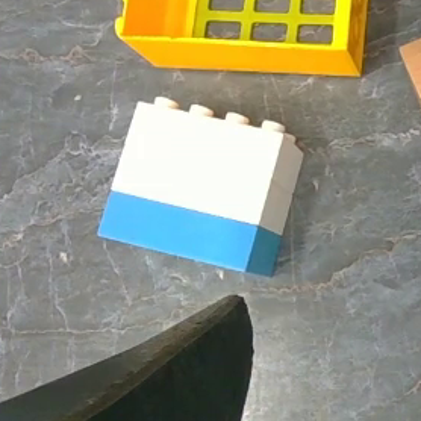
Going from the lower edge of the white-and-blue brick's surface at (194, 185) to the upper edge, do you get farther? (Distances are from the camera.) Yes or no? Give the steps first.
Normal (right, down, forward): x=-0.39, y=-0.17, z=-0.90
Result: yes
